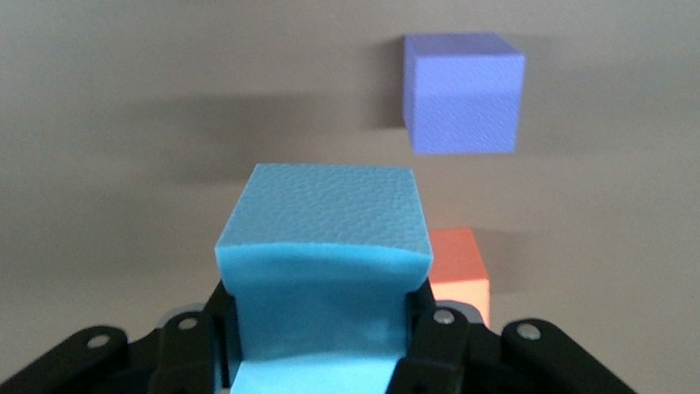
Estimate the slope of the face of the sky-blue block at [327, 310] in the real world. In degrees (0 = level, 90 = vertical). 11°
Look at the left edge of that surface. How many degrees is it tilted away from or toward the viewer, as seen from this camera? 4° away
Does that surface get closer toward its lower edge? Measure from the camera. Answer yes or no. no
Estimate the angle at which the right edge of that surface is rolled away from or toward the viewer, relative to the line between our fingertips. 0°
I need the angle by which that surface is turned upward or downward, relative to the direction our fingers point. 5° down
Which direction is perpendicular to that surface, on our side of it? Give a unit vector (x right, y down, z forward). (-0.01, 0.38, -0.92)
